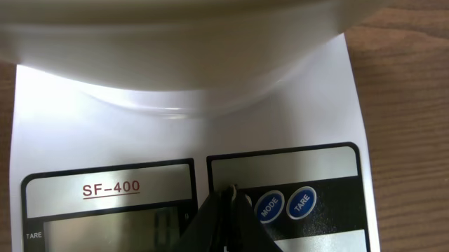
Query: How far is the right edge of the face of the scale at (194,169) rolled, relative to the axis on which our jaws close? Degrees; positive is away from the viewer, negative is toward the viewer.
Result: 5
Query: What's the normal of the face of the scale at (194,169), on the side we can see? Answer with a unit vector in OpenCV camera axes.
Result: [0.08, -0.11, -0.99]
